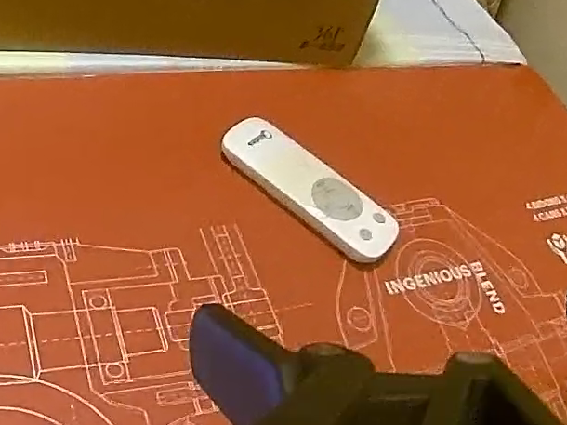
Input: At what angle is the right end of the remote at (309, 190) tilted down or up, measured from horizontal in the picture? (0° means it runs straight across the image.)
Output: 38 degrees down
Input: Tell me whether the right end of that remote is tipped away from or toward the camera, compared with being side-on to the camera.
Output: toward
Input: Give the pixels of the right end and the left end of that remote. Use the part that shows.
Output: (387, 253) and (229, 128)
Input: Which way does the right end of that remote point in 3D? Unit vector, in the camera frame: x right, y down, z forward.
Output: x=0.77, y=0.61, z=-0.22
